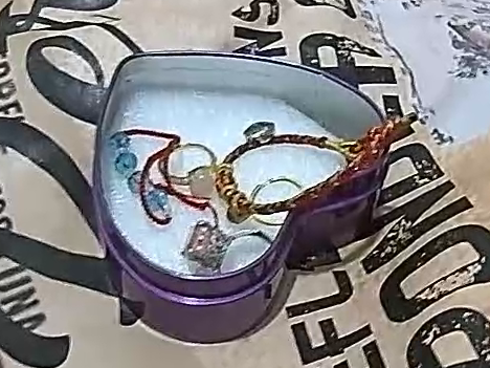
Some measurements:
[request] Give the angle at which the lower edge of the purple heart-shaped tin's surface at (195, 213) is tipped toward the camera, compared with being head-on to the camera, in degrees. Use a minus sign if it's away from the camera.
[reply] 42
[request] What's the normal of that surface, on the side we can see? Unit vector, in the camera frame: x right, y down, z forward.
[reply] x=0.03, y=-0.70, z=-0.71
